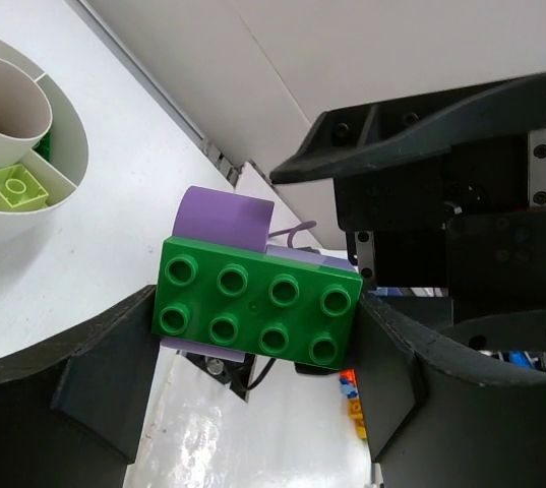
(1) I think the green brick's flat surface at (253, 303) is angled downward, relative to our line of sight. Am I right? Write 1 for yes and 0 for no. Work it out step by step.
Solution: Normal (right, down, forward): [-0.03, 0.15, -0.99]
Result: 1
